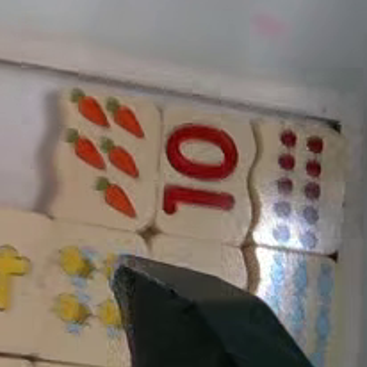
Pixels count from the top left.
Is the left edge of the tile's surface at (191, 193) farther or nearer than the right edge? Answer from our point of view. nearer
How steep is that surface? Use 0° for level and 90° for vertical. 2 degrees
